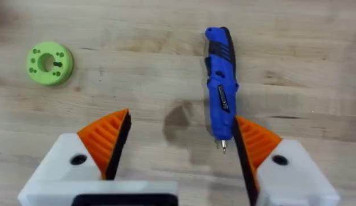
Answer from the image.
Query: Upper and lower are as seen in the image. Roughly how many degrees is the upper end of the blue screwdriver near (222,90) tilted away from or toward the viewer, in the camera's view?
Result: Away by 9°
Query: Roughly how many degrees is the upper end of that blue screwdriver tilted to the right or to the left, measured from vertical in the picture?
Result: Left by 1°
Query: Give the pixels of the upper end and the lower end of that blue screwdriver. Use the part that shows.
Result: (220,26) and (223,153)
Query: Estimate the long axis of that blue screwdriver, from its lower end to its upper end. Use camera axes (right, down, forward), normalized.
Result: x=0.00, y=-1.00, z=0.08
